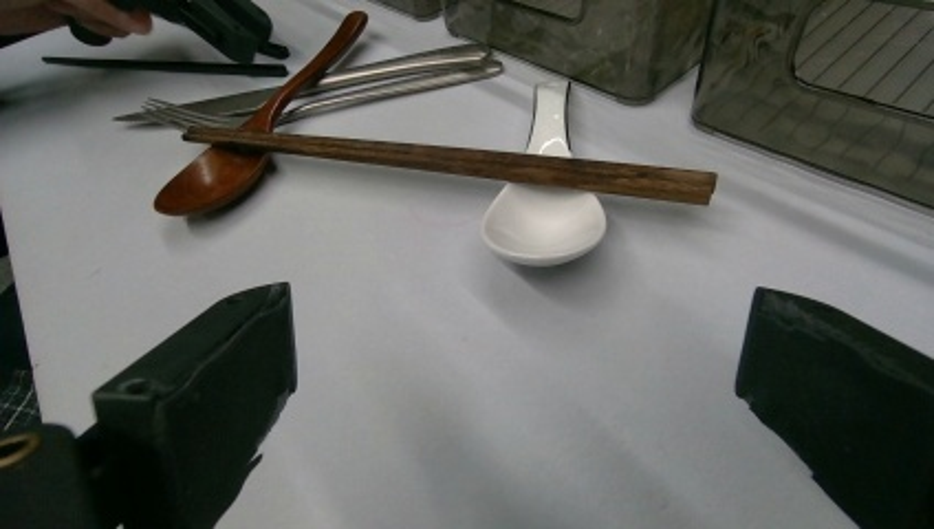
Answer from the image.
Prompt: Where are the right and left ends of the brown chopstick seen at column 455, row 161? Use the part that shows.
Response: column 714, row 190 and column 183, row 133

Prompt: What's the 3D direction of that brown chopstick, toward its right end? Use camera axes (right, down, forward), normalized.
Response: [0.91, 0.18, -0.38]

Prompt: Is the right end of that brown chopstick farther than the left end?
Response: Nope

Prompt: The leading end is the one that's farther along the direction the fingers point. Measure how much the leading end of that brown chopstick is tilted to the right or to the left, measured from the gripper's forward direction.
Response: 65 deg left

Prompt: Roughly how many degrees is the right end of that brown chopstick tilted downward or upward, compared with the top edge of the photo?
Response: 6 deg down

